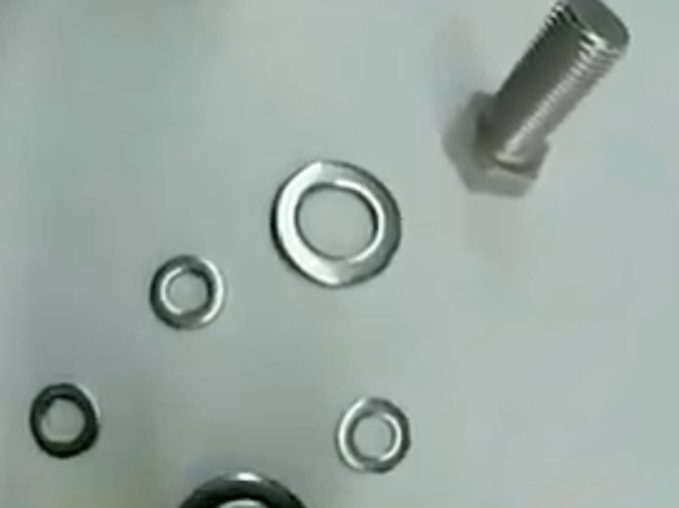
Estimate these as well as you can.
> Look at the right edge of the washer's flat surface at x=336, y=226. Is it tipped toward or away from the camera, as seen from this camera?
away
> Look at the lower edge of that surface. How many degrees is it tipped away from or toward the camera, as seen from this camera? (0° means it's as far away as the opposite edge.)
23 deg toward
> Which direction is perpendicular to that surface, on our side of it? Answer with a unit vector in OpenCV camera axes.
(0.19, -0.34, -0.92)
